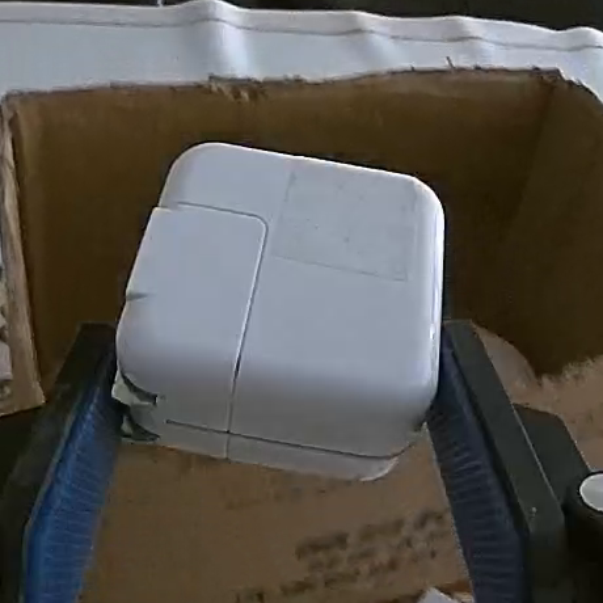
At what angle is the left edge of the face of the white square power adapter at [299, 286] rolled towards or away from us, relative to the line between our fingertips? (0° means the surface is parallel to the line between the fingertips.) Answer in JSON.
{"direction": "towards", "degrees": 5}
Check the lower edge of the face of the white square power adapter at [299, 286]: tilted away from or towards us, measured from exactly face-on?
towards
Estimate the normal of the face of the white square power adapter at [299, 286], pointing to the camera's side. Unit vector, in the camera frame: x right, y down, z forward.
[0.13, -0.52, -0.84]
